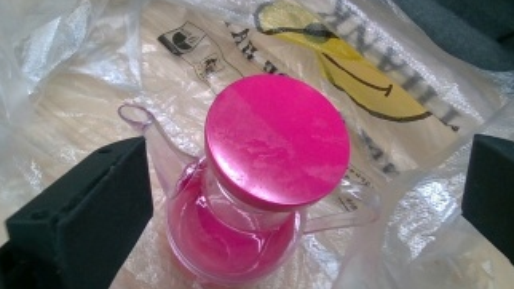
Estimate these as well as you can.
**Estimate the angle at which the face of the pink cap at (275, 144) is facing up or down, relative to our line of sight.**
up by 27°

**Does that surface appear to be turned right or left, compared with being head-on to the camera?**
right

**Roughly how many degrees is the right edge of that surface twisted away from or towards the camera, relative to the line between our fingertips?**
away from the camera by 13°

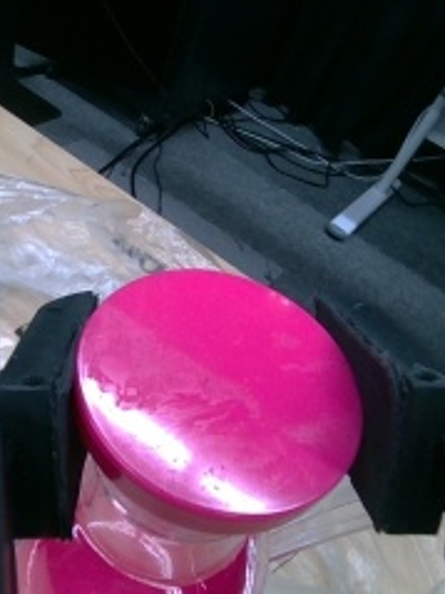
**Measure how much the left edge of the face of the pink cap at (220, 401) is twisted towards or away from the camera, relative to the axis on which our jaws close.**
towards the camera by 7°

